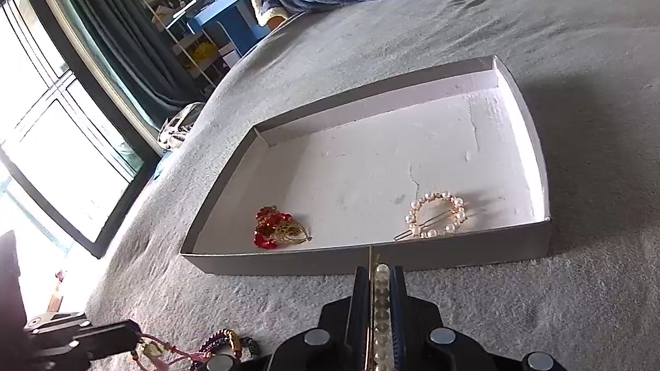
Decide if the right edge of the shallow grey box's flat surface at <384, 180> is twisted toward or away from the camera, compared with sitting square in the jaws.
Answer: toward
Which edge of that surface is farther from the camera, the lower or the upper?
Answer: upper
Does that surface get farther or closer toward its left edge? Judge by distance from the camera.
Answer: farther
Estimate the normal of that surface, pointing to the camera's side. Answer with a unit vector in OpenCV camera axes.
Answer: [-0.47, -0.65, -0.59]
